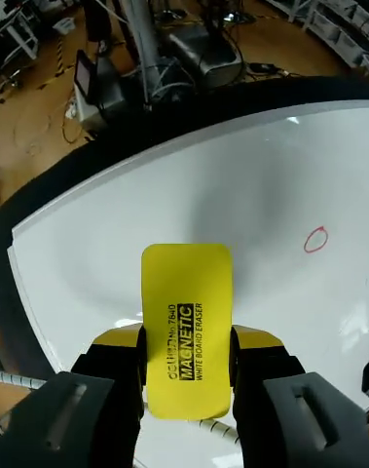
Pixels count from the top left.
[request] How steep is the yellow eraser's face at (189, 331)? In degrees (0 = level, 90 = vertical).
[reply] 10 degrees.
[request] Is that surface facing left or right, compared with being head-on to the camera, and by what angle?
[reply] 1 degree left.
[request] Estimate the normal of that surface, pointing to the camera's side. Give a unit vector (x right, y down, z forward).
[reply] (-0.03, -0.23, -0.97)
